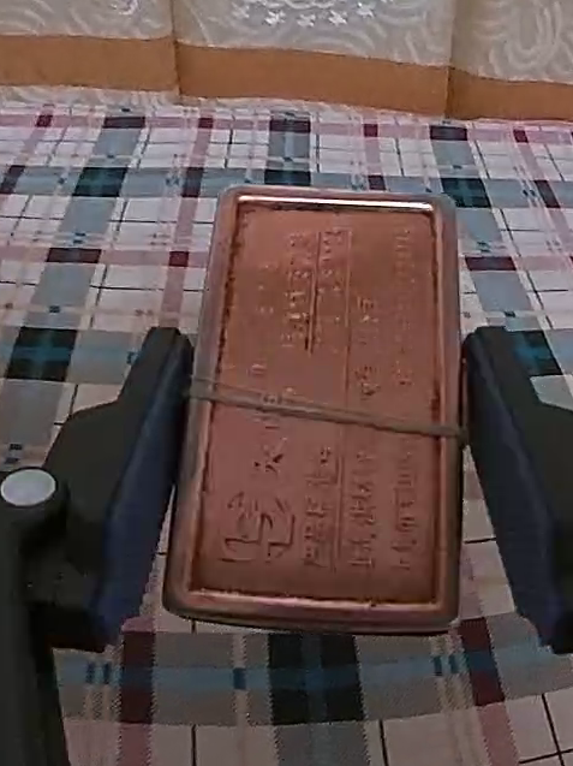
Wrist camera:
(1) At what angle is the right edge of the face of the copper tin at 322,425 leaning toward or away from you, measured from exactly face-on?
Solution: Away from me by 3°
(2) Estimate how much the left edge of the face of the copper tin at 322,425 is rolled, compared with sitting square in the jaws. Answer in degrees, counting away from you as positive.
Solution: -2
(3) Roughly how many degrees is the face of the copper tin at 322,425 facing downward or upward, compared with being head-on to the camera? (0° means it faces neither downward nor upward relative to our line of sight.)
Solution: Upward by 19°
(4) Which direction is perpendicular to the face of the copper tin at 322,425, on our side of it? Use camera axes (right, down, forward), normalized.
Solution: x=0.00, y=-0.38, z=-0.93
